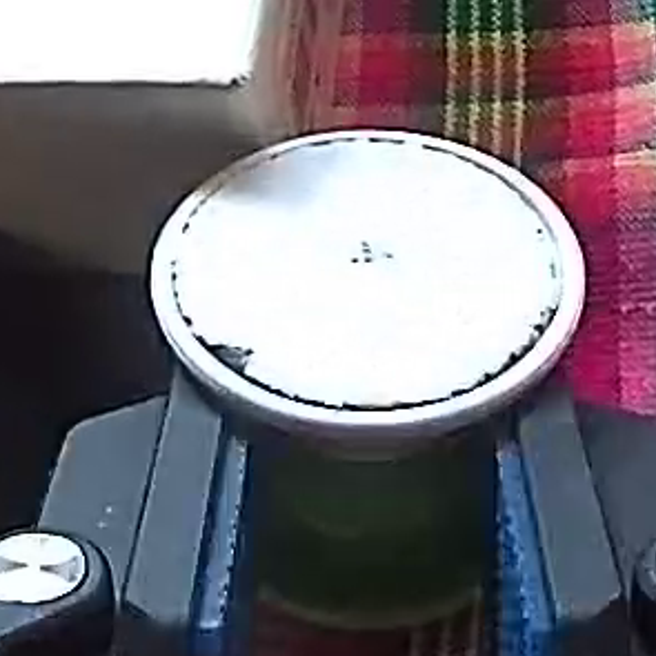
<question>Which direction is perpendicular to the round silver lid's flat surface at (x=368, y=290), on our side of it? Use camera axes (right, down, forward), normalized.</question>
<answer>(-0.06, -0.64, -0.77)</answer>
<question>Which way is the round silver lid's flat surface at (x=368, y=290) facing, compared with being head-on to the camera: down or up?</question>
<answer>Up.</answer>
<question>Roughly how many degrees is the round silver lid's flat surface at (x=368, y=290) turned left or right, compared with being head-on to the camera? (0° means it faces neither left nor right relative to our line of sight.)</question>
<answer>Left by 3°.</answer>
